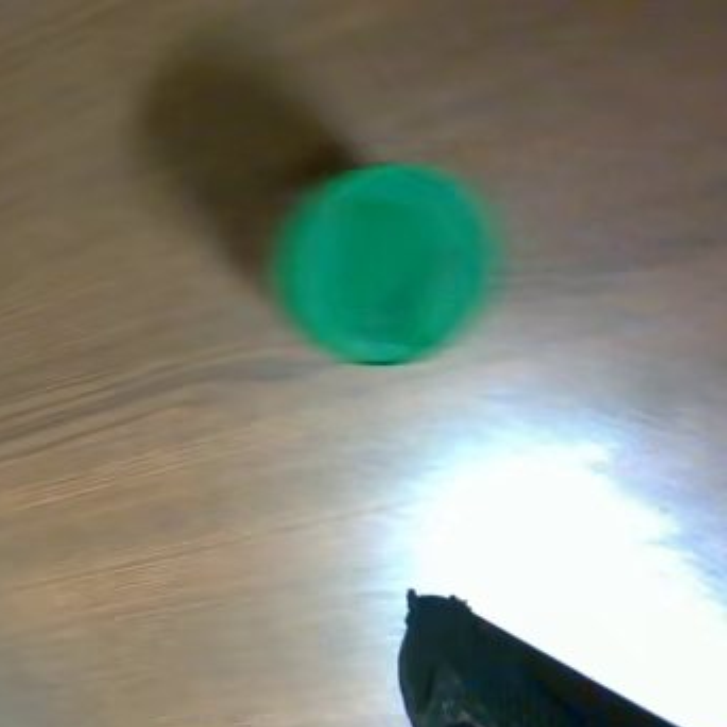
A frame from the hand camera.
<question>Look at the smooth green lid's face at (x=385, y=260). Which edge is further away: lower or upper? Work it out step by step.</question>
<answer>Normal (right, down, forward): x=0.19, y=0.30, z=-0.94
Result: Lower.</answer>
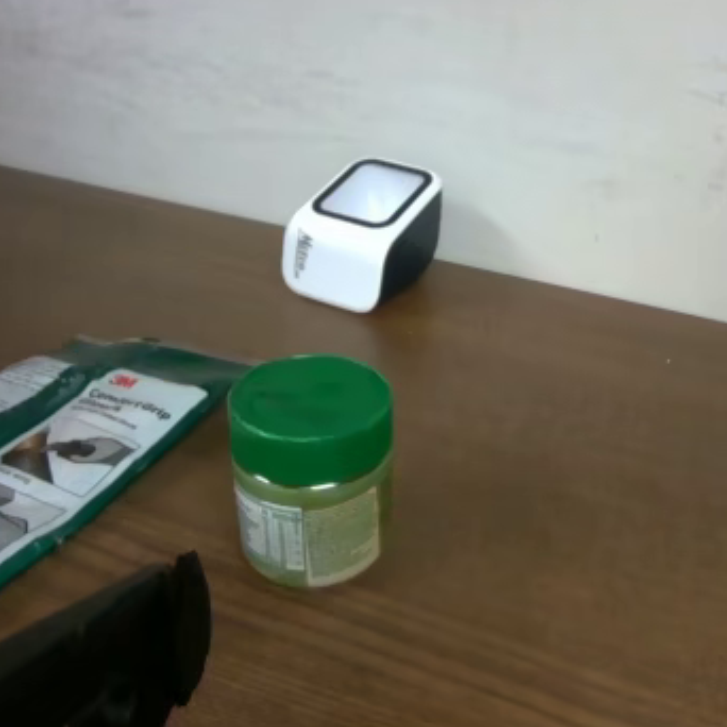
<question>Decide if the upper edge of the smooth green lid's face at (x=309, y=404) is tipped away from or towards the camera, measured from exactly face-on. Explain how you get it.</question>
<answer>Normal (right, down, forward): x=0.01, y=-0.83, z=-0.55
Result: Away.</answer>
